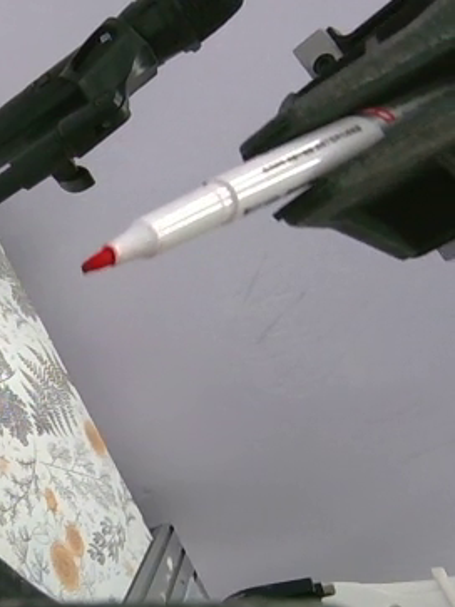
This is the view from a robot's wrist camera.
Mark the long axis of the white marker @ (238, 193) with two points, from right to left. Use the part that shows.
(443, 92) and (83, 269)
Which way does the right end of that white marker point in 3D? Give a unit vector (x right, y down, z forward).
x=0.65, y=-0.38, z=0.66
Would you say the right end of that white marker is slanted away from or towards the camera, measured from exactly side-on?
away from the camera
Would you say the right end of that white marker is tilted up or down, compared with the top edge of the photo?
up
